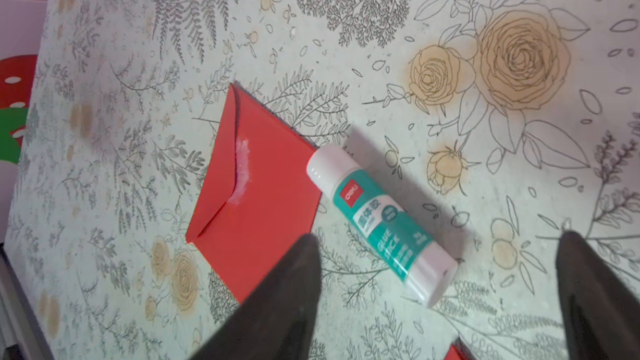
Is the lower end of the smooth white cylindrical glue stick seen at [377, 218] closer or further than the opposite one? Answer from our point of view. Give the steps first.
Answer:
Ends: lower [445, 290]; upper [314, 153]
Axis, upper to lower (right, down, forward): [0.57, 0.58, -0.58]
Result: closer
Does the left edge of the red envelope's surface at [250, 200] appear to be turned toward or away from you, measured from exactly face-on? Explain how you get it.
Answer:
Normal (right, down, forward): [-0.72, 0.16, -0.67]
Result: away
